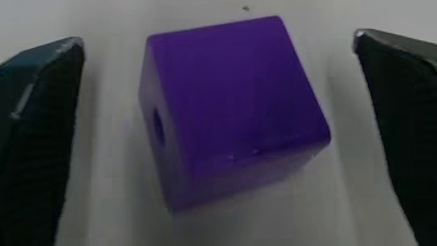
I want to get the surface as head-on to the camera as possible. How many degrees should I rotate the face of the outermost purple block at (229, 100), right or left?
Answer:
turn it left by 11°
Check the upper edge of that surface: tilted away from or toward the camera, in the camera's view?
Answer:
away from the camera
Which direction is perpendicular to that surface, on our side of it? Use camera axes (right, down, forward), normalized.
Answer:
[0.16, -0.39, -0.91]
